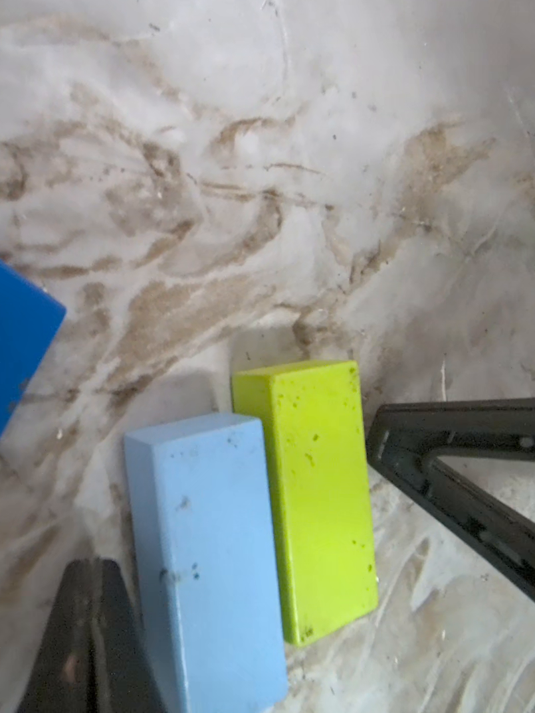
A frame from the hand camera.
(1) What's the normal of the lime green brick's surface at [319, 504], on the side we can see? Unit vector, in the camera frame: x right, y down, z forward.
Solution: (0.68, 0.00, -0.73)
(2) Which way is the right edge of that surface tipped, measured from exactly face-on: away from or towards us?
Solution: Away.
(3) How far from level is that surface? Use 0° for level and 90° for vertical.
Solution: 1 degree.
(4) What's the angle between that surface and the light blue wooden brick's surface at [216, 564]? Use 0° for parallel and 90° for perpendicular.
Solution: 1 degree.
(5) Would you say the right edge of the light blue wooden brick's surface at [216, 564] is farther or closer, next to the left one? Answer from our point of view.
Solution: Farther.
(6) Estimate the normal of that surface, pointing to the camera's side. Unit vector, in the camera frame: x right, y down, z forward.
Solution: (0.69, 0.01, -0.72)
